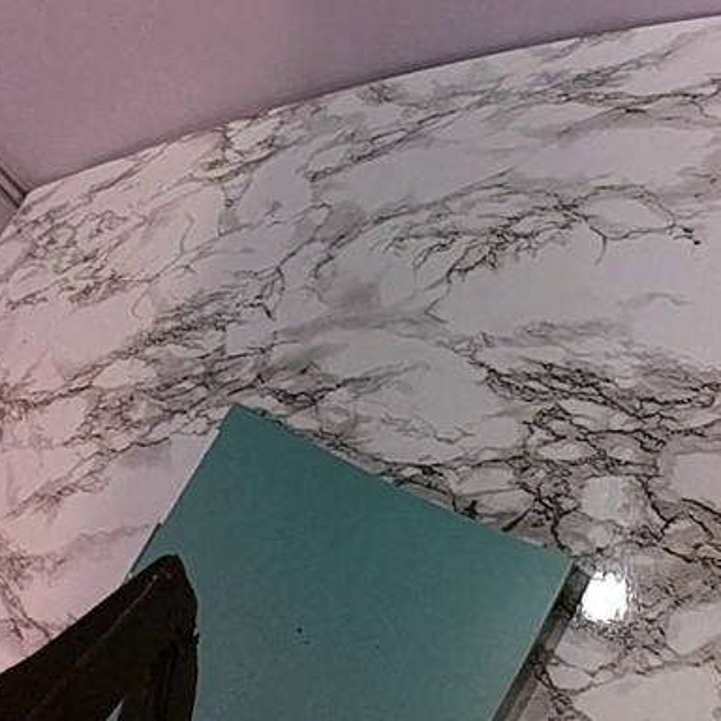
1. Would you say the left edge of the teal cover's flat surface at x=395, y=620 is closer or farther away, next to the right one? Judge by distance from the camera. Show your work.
Normal (right, down, forward): (-0.59, -0.50, -0.64)
Result: Farther away.
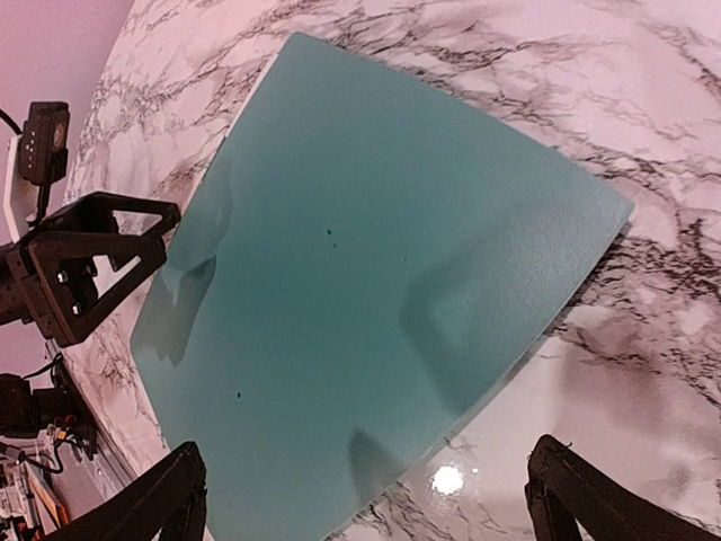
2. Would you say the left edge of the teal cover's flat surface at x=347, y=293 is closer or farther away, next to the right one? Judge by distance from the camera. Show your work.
Normal (right, down, forward): (-0.54, -0.09, -0.84)
Result: Farther away.
